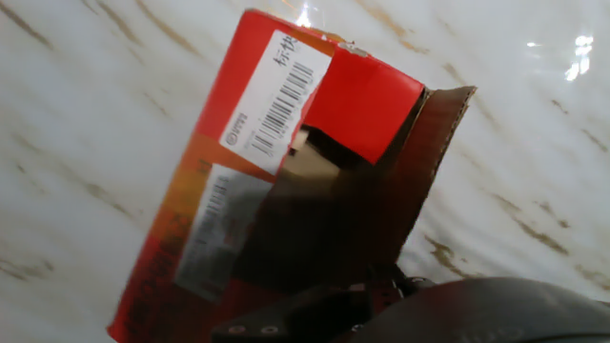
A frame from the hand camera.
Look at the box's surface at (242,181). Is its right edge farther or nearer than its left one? nearer
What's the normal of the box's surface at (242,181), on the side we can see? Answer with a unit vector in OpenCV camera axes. x=-0.18, y=-0.01, z=-0.98
